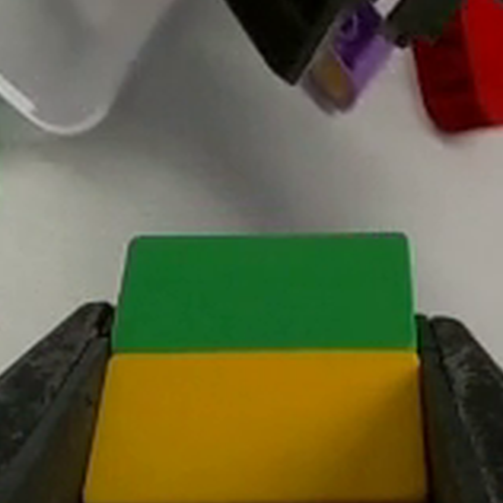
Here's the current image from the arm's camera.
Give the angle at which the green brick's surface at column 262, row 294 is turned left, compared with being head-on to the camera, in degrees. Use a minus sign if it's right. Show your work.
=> Normal (right, down, forward): x=-0.06, y=-0.74, z=-0.67
Result: 5
